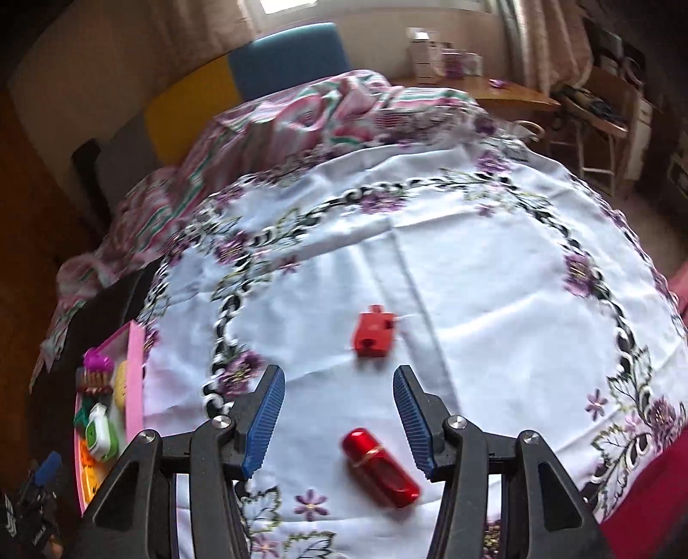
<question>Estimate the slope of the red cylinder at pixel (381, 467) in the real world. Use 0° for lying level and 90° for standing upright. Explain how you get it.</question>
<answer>Ends: upper (350, 432); lower (413, 501)
Axis, lower to upper (right, down, forward): [-0.60, -0.49, 0.63]
Up: [-0.24, -0.60, -0.76]
Result: 3 degrees</answer>
